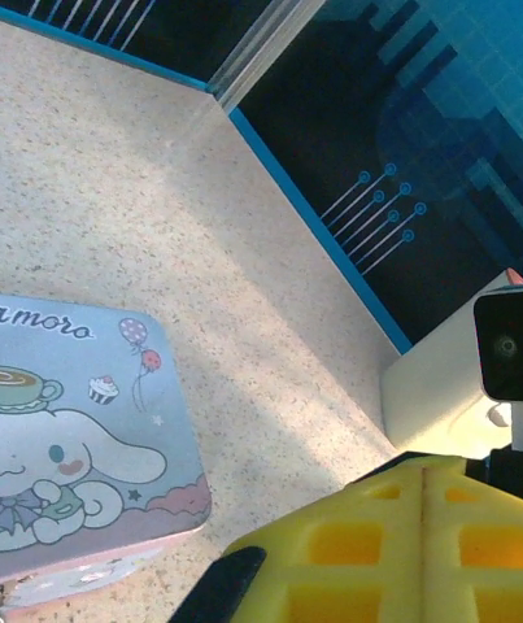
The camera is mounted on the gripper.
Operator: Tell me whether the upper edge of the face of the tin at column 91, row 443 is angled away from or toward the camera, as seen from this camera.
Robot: Away from the camera.
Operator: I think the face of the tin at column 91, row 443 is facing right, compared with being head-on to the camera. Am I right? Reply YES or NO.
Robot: YES
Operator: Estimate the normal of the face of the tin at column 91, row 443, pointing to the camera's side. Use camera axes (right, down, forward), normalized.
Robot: x=0.60, y=-0.56, z=-0.57
